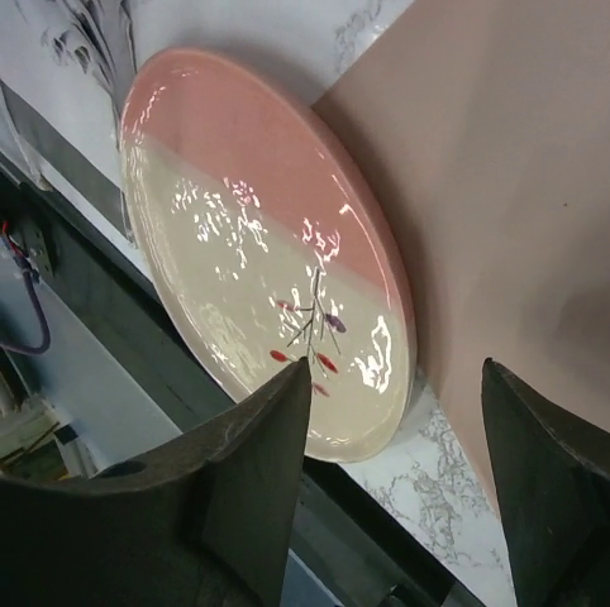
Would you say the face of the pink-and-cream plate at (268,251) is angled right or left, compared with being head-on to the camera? Left
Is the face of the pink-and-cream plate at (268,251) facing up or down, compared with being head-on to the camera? Down
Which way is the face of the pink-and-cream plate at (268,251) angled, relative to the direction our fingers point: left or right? Left
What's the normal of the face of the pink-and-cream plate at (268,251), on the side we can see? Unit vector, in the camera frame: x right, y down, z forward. x=-0.74, y=0.42, z=-0.53
